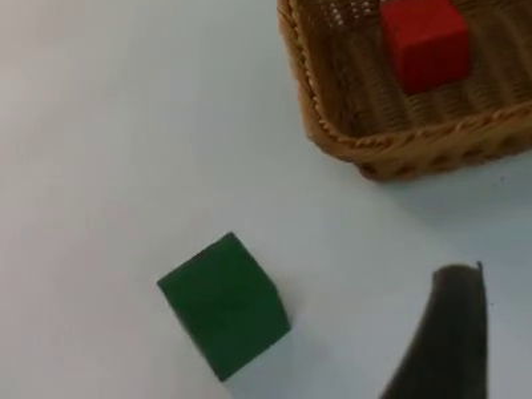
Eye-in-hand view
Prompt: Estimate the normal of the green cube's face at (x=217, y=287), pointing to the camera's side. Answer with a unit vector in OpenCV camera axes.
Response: x=-0.20, y=-0.55, z=-0.81

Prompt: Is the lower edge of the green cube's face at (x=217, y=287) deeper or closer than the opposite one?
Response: Closer

